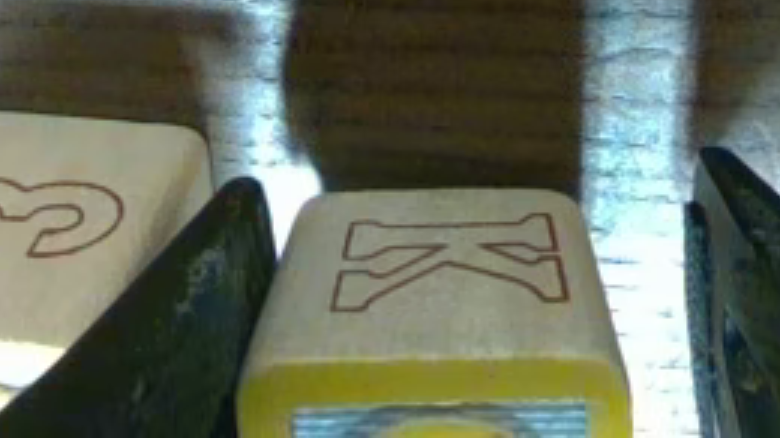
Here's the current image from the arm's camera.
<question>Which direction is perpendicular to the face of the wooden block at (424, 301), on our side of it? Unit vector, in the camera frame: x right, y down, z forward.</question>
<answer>[-0.06, -0.82, -0.57]</answer>
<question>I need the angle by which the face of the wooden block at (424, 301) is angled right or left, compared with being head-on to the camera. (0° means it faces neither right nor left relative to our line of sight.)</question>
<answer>Left by 4°.</answer>
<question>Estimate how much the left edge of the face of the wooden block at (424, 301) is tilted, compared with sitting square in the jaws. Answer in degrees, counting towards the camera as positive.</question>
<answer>-2</answer>
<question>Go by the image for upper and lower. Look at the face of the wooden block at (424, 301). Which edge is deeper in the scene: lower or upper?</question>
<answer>Upper.</answer>
